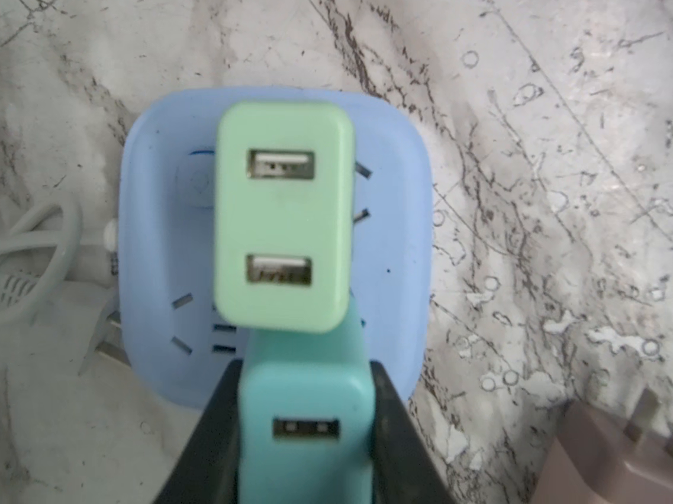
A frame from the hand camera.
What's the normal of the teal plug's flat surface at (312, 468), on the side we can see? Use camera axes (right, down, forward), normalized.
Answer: (0.05, 0.30, -0.95)
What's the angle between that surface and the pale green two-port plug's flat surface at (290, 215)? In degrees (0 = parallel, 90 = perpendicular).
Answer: 5°.
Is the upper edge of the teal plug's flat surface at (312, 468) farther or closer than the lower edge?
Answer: Closer.
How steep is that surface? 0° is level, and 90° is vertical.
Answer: 5°.
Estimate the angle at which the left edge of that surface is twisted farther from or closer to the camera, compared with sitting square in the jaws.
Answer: Farther by 3°.
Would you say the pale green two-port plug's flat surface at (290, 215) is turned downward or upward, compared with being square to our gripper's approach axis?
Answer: Up.
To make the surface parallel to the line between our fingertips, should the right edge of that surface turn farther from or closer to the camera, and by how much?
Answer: Turn it farther from the camera by 8°.
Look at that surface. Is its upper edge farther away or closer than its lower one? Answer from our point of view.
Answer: Closer.
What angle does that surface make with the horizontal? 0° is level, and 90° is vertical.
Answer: 0°.
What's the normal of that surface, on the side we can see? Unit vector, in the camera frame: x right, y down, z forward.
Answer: (-0.04, 0.28, -0.96)
